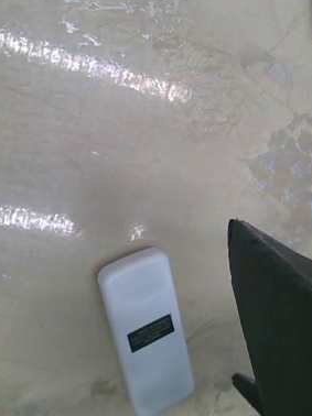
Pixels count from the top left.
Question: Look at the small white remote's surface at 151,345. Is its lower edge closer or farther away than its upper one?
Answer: farther away

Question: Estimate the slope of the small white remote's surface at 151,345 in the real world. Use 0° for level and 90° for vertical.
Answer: 0°

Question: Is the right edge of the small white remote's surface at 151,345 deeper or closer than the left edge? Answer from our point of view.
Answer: deeper

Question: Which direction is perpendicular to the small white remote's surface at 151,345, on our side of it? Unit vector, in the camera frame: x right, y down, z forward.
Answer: x=0.45, y=0.28, z=-0.85

